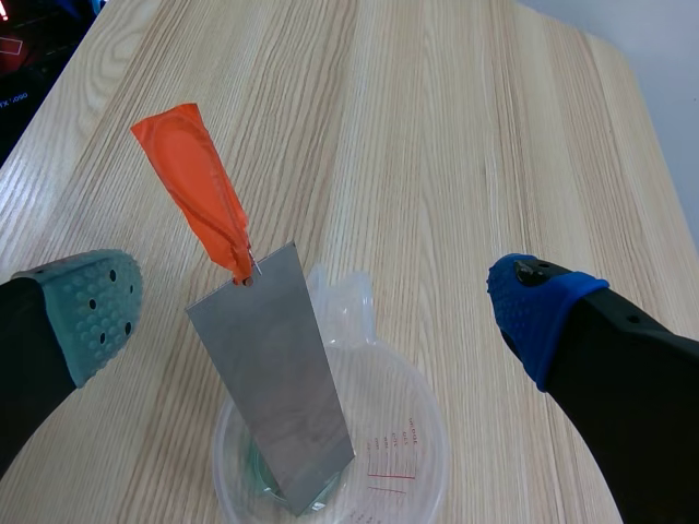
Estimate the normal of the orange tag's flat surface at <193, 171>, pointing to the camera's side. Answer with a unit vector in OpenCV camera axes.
(0.66, 0.16, -0.74)
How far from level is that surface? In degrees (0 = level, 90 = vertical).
41°
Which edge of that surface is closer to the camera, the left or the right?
left
